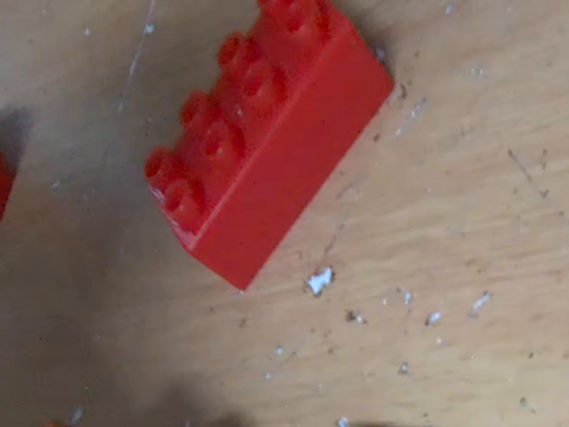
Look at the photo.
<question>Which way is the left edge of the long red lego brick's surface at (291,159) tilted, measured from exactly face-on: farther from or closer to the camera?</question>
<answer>closer</answer>
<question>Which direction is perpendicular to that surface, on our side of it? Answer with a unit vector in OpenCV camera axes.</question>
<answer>(0.36, 0.41, -0.84)</answer>
